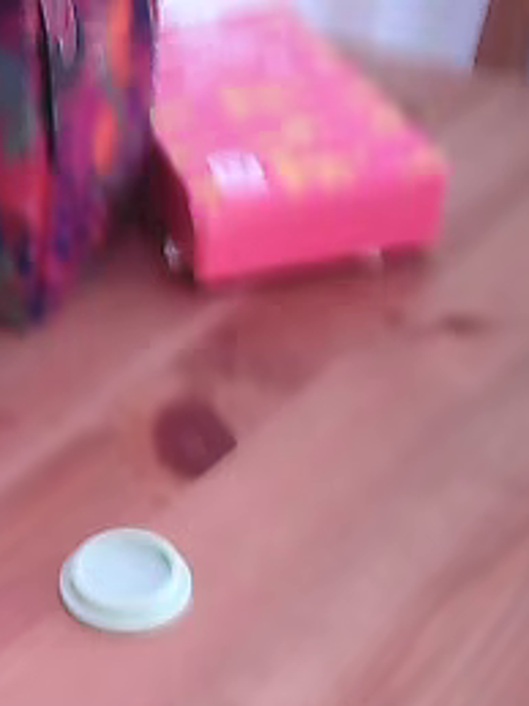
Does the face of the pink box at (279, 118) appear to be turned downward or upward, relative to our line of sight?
Upward
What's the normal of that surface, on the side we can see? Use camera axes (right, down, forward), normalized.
(0.07, -0.83, -0.55)
